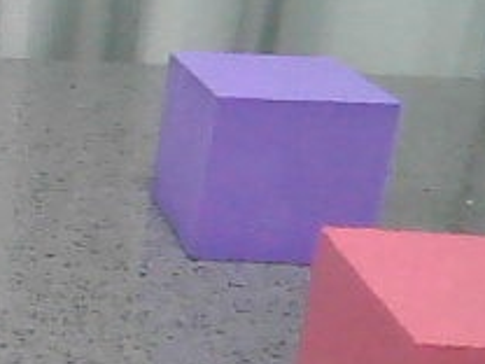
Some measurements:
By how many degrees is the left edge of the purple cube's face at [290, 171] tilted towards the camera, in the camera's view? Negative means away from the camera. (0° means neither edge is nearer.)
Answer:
18
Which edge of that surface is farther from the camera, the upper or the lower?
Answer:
Lower.
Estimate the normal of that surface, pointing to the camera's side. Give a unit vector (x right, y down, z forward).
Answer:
(0.25, 0.37, -0.90)
